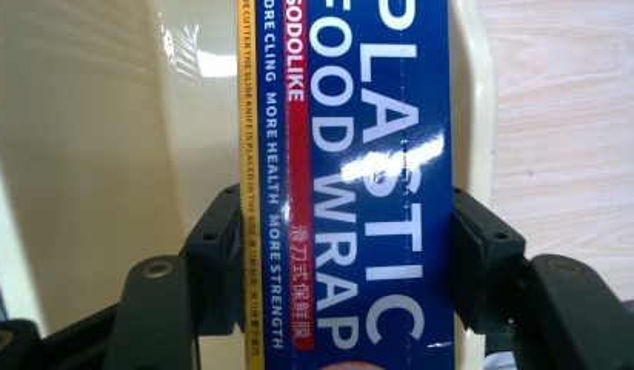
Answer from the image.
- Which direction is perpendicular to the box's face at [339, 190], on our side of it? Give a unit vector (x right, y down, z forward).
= (0.09, 0.02, -1.00)
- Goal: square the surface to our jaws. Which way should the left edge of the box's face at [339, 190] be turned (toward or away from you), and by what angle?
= turn it away from me by 4°
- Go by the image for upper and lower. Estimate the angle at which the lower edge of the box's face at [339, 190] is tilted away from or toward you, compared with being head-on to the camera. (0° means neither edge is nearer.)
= away from me by 2°
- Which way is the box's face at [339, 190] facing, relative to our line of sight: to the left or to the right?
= to the right
